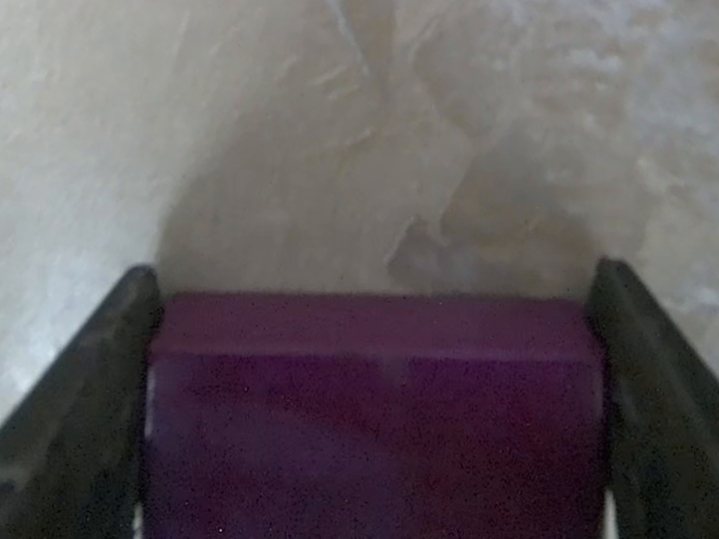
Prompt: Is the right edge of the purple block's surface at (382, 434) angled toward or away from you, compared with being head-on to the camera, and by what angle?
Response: 2 deg away from me.

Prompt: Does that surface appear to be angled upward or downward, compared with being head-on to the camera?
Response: Downward.

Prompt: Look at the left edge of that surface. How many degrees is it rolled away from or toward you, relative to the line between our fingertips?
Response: 1 deg toward me.

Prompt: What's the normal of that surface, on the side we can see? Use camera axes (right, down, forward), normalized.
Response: [0.00, 0.43, -0.90]

